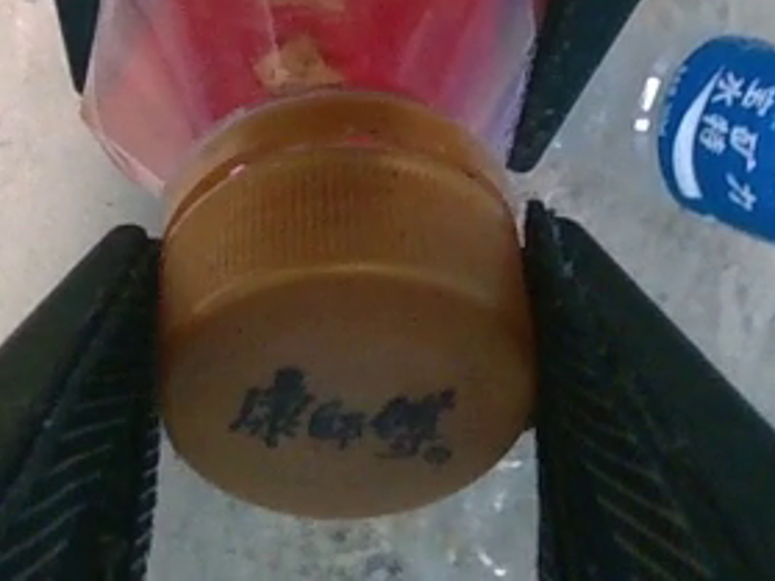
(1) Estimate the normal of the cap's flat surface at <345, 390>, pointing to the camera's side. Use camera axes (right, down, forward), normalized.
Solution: x=0.08, y=0.69, z=-0.72
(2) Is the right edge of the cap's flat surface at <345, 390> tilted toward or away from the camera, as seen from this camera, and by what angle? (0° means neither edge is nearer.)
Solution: away by 4°
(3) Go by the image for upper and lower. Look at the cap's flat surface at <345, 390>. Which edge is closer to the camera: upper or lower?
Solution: upper
